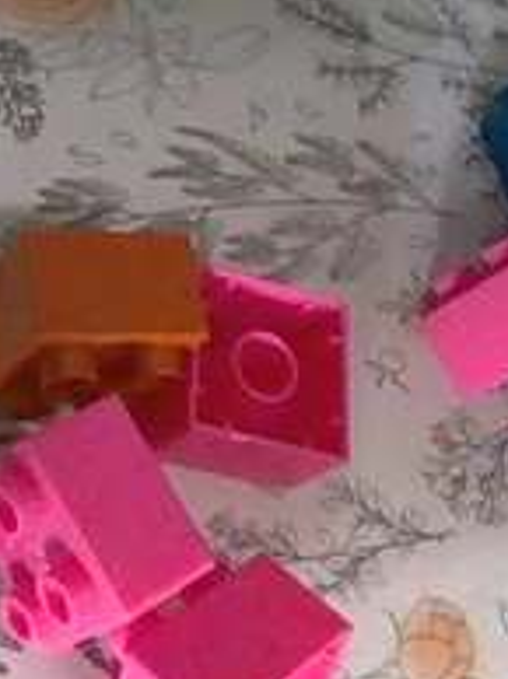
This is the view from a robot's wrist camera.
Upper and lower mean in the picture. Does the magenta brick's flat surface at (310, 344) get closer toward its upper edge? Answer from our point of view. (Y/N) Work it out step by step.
Normal (right, down, forward): (0.49, -0.39, -0.78)
Result: N
